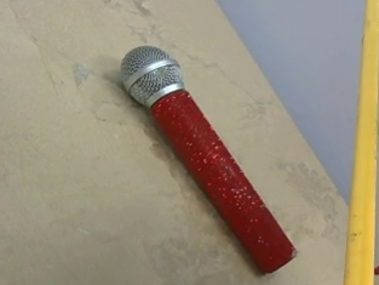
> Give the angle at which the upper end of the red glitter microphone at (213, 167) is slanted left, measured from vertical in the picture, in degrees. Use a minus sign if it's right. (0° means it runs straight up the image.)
34
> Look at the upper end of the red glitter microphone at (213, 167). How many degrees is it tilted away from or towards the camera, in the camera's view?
away by 8°
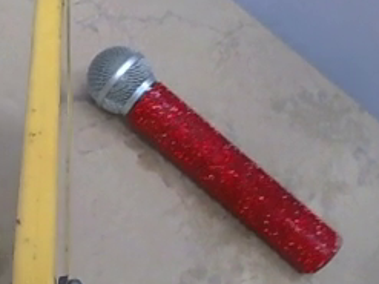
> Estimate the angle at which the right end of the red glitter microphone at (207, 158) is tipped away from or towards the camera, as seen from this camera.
away by 2°
